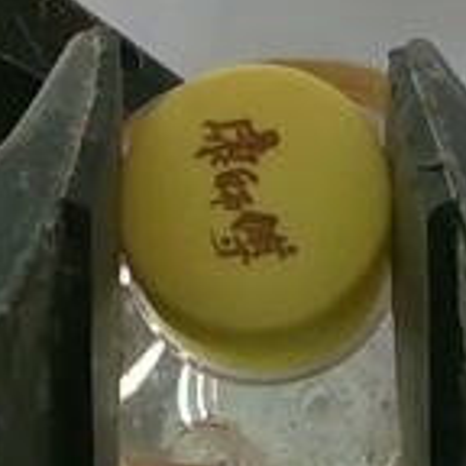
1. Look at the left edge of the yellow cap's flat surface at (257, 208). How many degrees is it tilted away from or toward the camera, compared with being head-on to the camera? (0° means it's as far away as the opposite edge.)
Away by 4 degrees.
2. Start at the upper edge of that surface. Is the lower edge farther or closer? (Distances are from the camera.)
Closer.
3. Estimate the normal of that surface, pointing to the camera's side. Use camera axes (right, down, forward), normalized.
[-0.09, -0.23, -0.97]
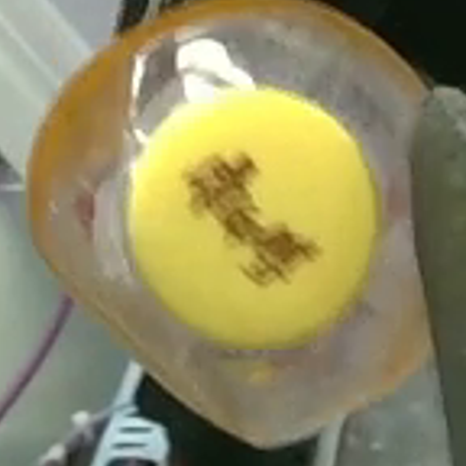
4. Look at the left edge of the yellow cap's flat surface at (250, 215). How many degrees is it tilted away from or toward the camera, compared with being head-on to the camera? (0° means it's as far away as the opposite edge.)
Away by 6 degrees.
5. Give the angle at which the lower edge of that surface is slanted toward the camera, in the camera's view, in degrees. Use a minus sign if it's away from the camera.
-7
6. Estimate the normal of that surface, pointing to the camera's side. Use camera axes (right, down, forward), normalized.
[-0.12, 0.14, -0.98]
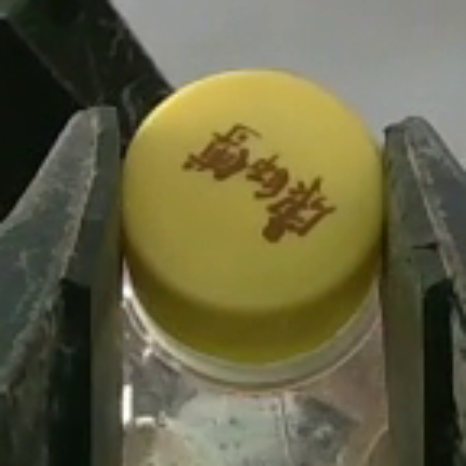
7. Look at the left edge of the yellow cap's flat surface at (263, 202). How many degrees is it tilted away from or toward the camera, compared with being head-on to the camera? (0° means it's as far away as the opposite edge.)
0 degrees.
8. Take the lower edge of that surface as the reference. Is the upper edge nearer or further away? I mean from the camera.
Further away.
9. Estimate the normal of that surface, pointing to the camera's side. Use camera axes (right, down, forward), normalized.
[-0.03, -0.39, -0.92]
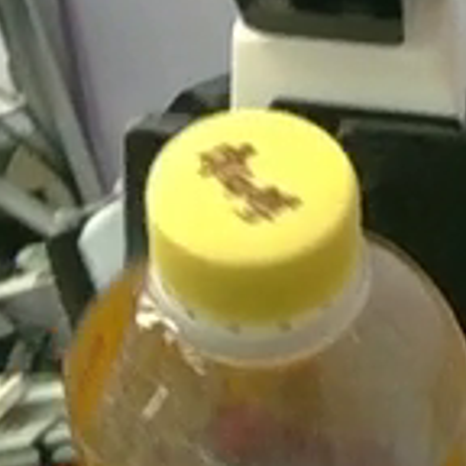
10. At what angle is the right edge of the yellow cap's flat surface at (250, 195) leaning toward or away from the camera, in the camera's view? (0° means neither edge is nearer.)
Toward by 6 degrees.
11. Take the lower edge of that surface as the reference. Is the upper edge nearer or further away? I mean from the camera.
Further away.
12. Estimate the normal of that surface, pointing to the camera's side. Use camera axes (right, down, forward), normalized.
[-0.09, -0.61, -0.79]
